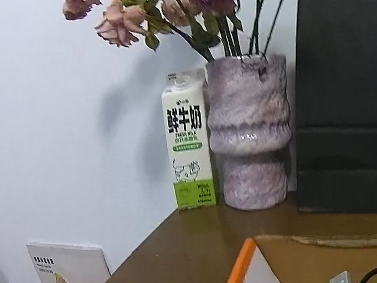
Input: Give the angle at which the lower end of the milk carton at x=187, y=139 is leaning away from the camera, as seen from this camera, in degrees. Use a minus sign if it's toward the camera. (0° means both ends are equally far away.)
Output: 8
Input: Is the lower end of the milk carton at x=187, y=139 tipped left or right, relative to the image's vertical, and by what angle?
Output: 5° right
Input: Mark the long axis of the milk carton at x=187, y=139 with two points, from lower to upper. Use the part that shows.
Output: x=195, y=207 and x=184, y=70
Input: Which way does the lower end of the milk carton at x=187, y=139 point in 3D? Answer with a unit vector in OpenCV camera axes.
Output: [0.11, 0.98, 0.14]
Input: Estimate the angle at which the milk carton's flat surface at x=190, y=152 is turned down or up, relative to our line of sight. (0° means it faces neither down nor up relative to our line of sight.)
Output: 12° down
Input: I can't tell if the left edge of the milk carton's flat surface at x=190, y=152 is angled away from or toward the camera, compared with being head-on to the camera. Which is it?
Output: away from the camera
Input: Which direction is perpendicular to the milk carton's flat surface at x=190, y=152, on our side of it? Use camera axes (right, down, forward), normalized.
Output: [-0.22, 0.17, -0.96]
